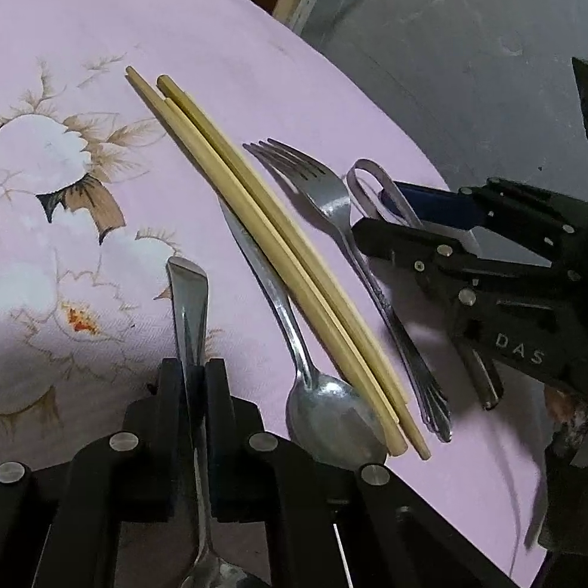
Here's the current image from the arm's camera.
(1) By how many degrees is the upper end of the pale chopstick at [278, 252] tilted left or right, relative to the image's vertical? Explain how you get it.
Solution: Ends: upper [129, 67]; lower [404, 451]
Result: 36 degrees left
